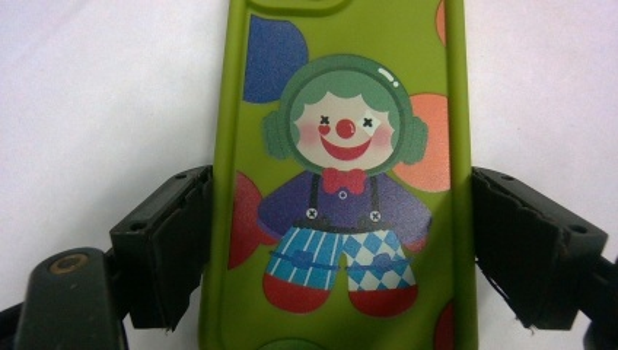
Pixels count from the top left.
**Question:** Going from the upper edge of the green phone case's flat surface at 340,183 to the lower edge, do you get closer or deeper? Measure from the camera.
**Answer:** closer

